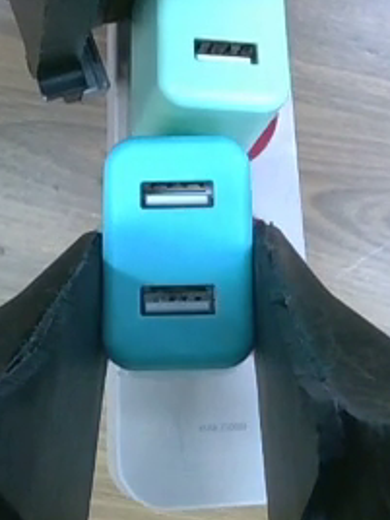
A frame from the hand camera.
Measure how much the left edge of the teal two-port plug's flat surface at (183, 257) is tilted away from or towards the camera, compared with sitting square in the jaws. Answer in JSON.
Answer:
{"direction": "none", "degrees": 0}
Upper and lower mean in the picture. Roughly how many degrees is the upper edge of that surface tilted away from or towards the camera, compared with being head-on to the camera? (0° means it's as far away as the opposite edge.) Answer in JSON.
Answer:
{"direction": "towards", "degrees": 7}
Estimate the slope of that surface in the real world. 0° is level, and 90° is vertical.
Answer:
9°
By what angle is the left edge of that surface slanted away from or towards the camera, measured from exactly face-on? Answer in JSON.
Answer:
{"direction": "away", "degrees": 3}
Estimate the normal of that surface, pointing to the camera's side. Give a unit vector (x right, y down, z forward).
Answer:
x=-0.03, y=0.12, z=-0.99
